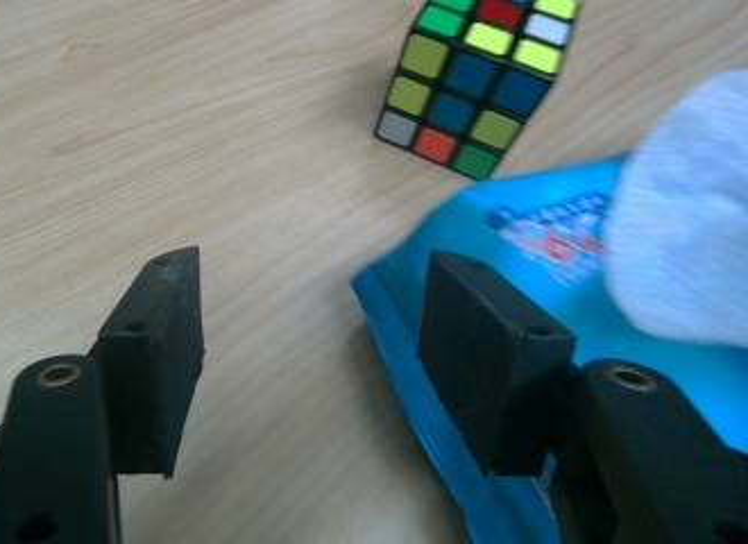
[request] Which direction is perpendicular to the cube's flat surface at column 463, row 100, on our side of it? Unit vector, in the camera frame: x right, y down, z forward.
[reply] (-0.36, 0.75, -0.56)
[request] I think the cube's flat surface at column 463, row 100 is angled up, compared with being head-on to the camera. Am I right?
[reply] No.
